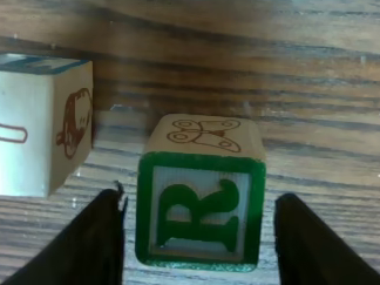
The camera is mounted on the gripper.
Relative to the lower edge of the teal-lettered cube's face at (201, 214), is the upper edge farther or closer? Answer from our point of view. closer
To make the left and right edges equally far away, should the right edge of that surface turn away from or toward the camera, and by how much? turn it 2 deg away from the camera
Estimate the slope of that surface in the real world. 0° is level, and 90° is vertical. 8 deg
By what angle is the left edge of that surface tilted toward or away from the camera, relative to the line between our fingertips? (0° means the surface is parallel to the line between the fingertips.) 0 deg
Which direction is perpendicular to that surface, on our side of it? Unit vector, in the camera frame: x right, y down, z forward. [-0.06, 0.21, -0.98]
